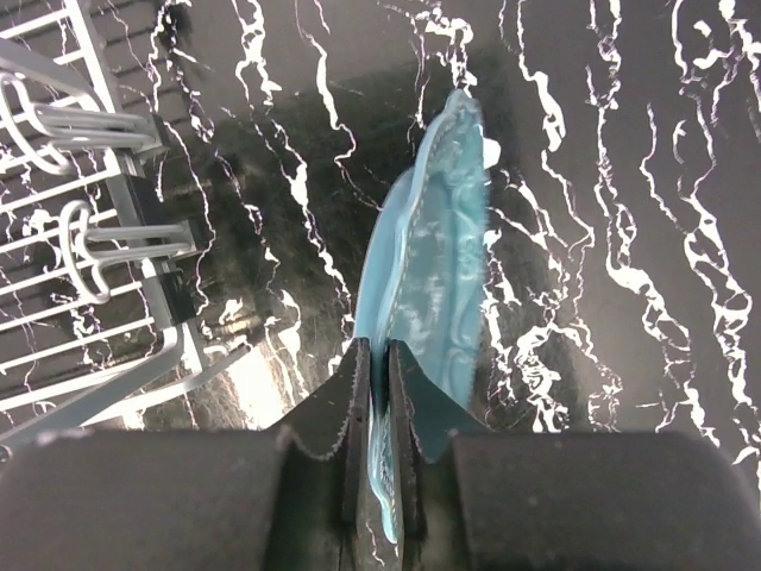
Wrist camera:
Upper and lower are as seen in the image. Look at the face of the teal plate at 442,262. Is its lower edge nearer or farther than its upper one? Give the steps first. Normal (right, down, forward): x=0.49, y=0.33, z=-0.81
Result: farther
